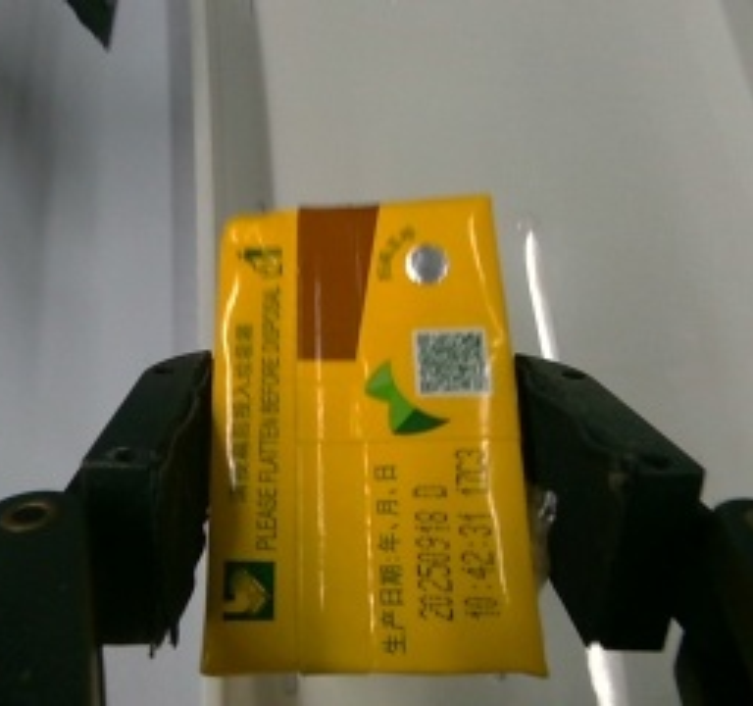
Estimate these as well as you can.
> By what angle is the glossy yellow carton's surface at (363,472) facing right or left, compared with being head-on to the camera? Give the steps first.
Normal (right, down, forward): x=0.04, y=-0.32, z=-0.95
Result: 1 degree right
